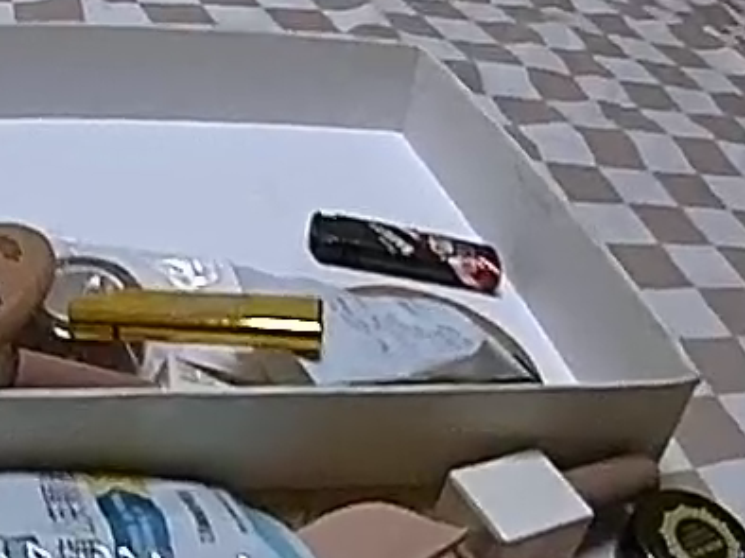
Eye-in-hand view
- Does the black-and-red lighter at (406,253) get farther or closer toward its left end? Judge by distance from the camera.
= Closer
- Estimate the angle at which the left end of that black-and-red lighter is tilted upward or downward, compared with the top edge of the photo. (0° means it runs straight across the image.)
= 11 deg up
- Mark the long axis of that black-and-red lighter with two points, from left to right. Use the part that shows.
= (308,234) and (504,274)
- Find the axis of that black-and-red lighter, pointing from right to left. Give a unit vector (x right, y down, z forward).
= (-0.97, -0.17, -0.19)
